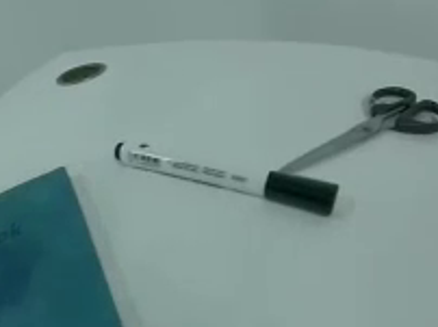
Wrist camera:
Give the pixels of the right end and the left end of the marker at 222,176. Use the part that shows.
335,202 and 114,156
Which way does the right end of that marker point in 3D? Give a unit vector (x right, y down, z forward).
[0.93, 0.18, -0.33]
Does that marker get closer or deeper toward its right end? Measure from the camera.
Closer.
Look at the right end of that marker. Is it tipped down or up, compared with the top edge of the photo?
Down.
